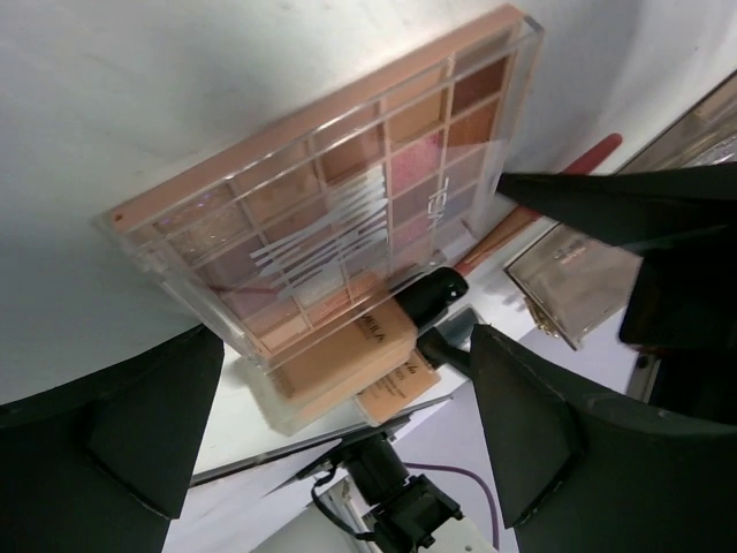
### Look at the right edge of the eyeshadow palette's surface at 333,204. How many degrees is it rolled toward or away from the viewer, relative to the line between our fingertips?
34° away from the viewer.

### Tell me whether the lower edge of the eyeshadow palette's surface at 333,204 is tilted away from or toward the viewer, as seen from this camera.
Away from the viewer.

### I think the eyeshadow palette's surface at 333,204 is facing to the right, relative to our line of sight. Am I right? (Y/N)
Y

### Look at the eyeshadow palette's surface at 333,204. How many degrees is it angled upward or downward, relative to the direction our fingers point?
8° downward.

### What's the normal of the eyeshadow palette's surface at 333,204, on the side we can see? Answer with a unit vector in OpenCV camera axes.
(0.56, 0.71, -0.44)

